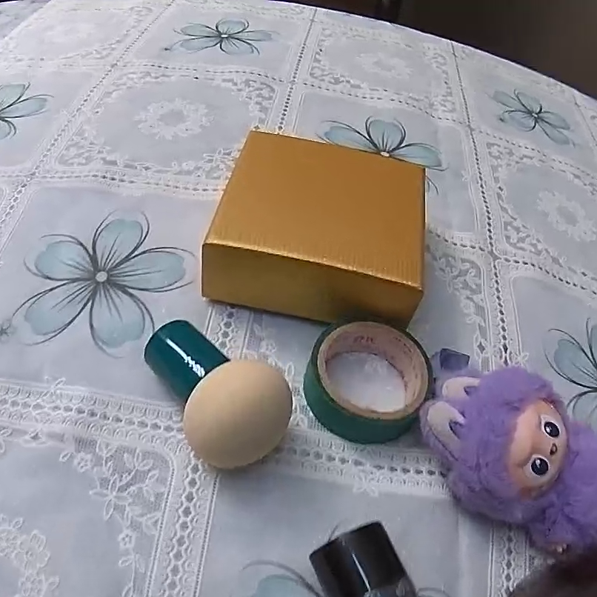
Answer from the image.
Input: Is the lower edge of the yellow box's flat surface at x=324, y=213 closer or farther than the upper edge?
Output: Closer.
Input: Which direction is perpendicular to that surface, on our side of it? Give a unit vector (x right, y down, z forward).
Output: x=0.14, y=-0.62, z=-0.77
